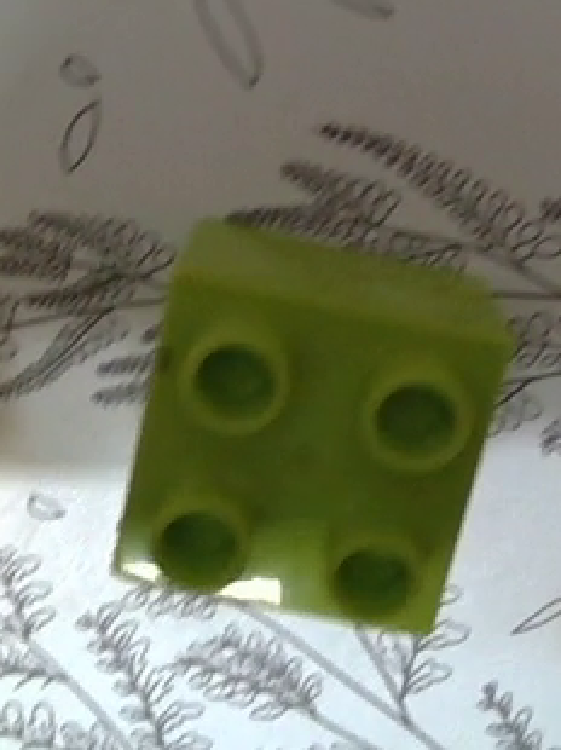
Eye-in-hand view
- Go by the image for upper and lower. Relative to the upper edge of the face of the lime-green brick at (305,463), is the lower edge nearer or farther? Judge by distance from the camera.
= farther
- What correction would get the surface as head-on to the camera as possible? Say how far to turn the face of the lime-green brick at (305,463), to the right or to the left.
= turn it 1 degree right
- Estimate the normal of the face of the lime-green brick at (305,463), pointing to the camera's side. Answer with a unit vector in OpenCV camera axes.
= (-0.04, 0.34, -0.94)
